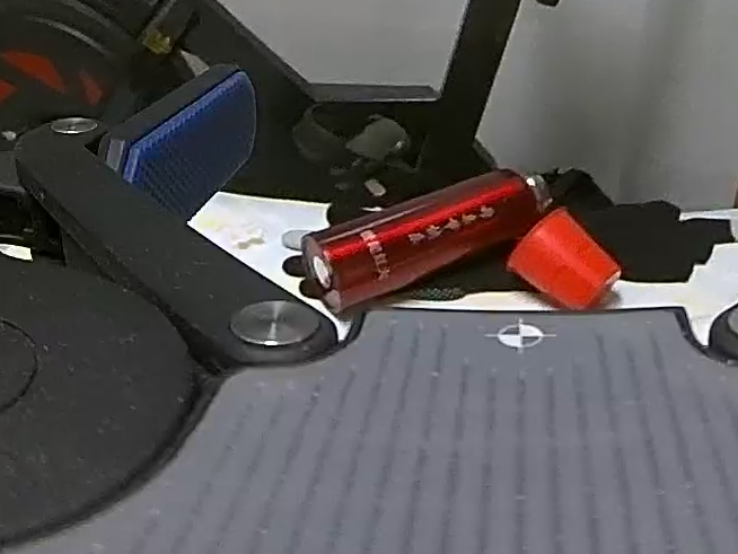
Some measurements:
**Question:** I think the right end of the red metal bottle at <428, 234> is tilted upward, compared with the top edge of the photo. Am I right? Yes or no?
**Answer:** Yes.

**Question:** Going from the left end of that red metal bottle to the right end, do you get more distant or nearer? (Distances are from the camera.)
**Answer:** More distant.

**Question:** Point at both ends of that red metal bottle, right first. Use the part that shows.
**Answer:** <543, 183> and <312, 281>

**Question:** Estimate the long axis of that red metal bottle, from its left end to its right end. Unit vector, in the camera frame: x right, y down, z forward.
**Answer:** [0.87, -0.39, 0.29]

